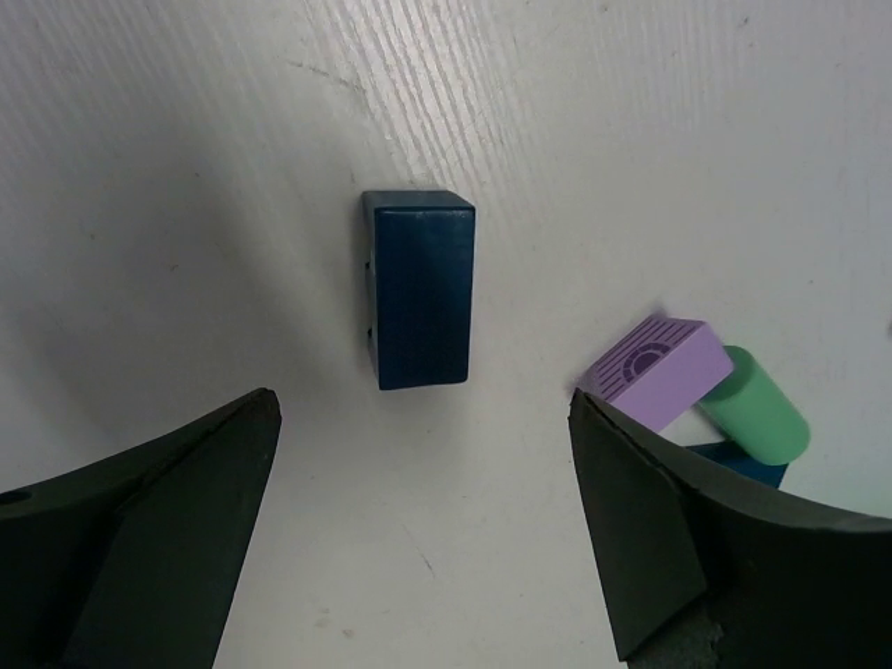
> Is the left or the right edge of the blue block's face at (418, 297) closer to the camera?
left
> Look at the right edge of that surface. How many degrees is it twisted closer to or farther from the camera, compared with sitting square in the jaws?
farther by 13°
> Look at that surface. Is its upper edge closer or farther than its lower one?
closer
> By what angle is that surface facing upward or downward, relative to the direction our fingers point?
up by 25°
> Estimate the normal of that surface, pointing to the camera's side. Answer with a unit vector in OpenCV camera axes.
x=0.23, y=0.42, z=-0.88
